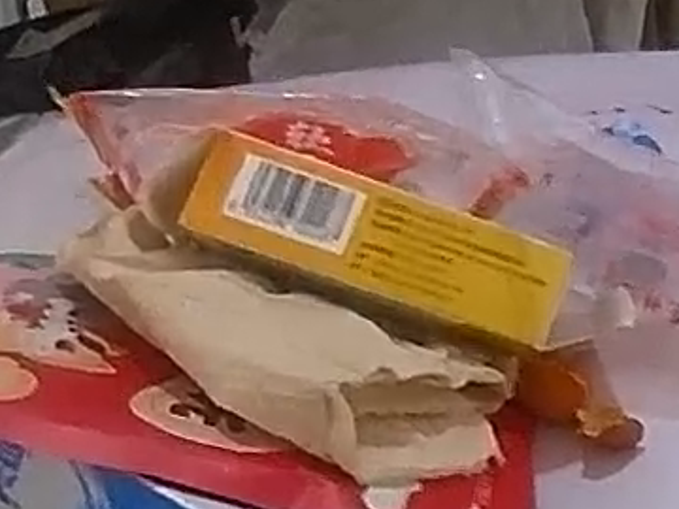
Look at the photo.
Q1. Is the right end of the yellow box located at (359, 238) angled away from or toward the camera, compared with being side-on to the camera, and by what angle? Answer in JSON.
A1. {"direction": "toward", "degrees": 7}

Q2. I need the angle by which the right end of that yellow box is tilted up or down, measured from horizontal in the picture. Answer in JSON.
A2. {"direction": "down", "degrees": 22}

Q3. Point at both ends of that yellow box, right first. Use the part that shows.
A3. (559, 320) and (162, 158)

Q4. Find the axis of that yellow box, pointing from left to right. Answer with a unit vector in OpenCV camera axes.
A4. x=0.92, y=0.38, z=-0.14

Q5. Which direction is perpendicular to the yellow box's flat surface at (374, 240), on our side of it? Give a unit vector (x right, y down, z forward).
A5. x=-0.02, y=-0.29, z=-0.96

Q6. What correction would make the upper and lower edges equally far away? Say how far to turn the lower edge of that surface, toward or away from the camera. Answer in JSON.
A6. {"turn": "away", "degrees": 18}

